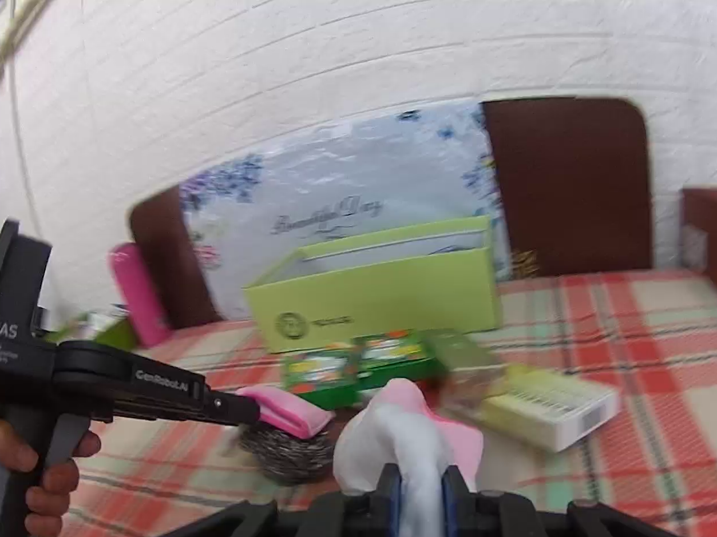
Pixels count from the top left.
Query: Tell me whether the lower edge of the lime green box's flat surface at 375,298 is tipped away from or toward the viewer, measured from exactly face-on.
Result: Away
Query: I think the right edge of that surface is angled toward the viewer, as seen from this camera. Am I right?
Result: Yes
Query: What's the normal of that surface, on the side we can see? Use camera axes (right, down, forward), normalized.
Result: (-0.28, 0.35, -0.89)
